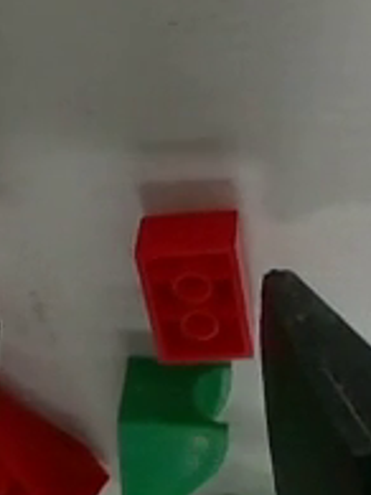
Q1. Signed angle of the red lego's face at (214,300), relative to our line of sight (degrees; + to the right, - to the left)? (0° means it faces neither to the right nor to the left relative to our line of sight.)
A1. -7

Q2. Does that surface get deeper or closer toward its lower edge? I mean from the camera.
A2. Deeper.

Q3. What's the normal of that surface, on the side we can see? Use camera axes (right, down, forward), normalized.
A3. (-0.12, 0.58, -0.81)

